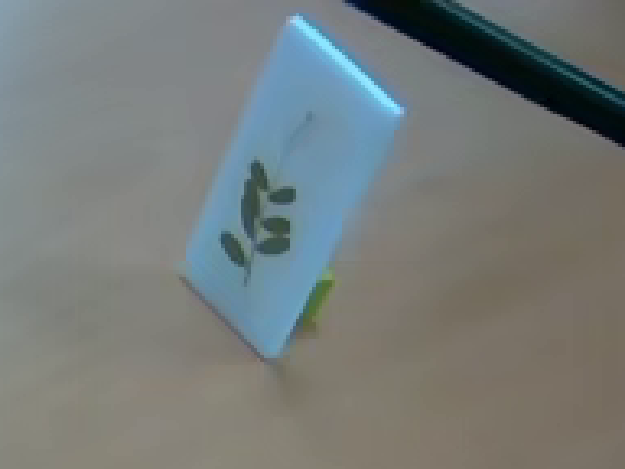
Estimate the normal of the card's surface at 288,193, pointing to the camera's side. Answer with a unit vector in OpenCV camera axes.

x=-0.76, y=-0.08, z=-0.65

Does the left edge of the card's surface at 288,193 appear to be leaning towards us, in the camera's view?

No.

